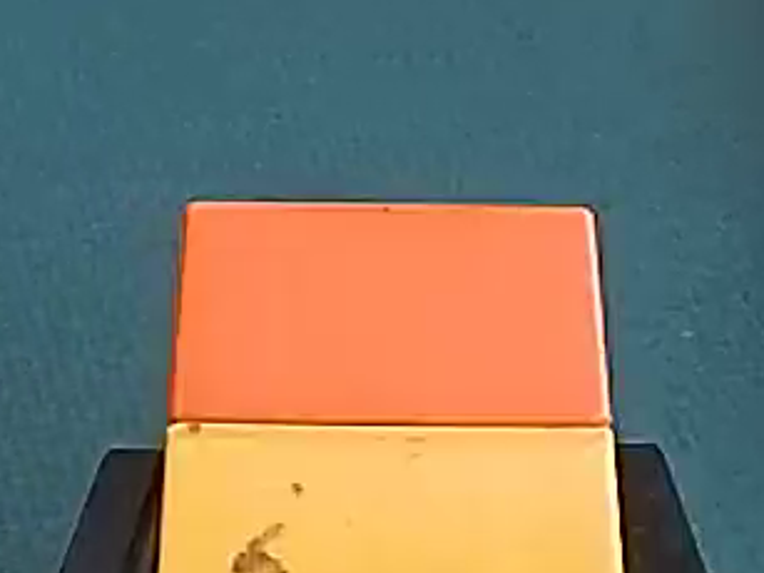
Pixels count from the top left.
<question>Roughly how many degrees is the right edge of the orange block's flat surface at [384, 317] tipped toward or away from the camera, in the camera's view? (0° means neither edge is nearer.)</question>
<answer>2° away</answer>
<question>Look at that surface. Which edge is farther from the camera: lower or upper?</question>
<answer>upper</answer>
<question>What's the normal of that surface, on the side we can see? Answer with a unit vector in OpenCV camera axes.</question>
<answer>(0.02, -0.53, -0.85)</answer>
